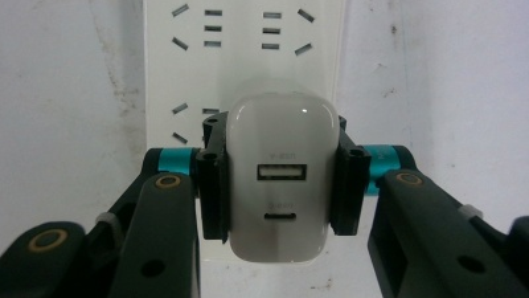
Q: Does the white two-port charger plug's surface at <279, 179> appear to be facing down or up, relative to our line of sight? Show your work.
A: Normal (right, down, forward): (0.04, 0.25, -0.97)
Result: down
